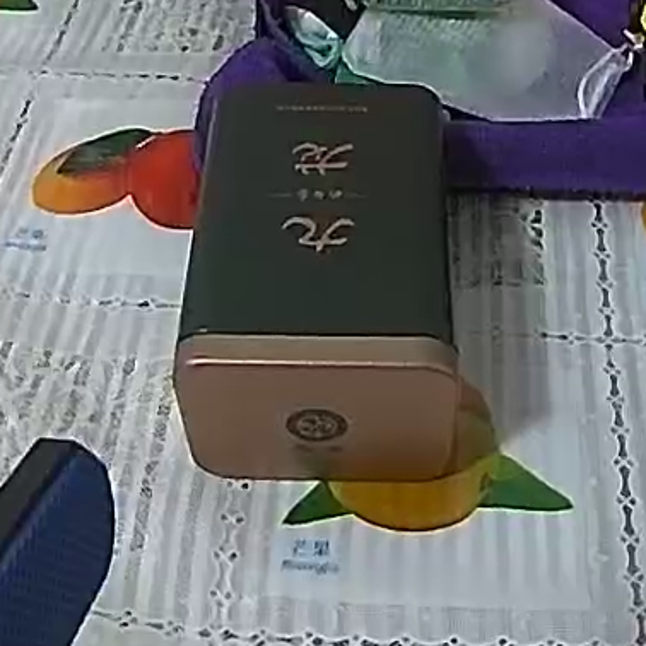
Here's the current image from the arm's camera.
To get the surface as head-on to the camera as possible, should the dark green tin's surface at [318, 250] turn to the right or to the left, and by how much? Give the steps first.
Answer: Normal (right, down, forward): x=-0.03, y=-0.61, z=-0.80
Result: Turn it 2 degrees right.
